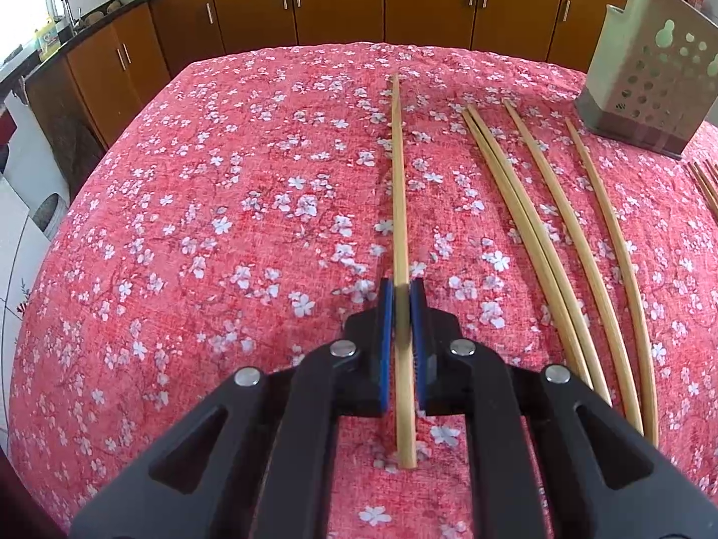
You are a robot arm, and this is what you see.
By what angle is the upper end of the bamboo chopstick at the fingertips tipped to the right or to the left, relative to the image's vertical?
2 degrees left
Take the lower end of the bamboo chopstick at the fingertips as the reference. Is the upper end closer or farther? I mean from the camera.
farther
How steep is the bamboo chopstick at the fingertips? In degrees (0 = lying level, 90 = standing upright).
1 degree
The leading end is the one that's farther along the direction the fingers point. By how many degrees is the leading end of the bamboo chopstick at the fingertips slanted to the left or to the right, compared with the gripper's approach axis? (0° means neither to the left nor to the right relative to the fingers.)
1 degree left
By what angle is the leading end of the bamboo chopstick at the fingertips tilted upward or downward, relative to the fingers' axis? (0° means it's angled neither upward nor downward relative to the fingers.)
36 degrees up
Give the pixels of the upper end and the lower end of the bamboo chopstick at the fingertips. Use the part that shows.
column 395, row 74 and column 407, row 468
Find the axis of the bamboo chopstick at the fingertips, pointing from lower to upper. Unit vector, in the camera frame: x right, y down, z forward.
(0.05, -0.88, 0.48)
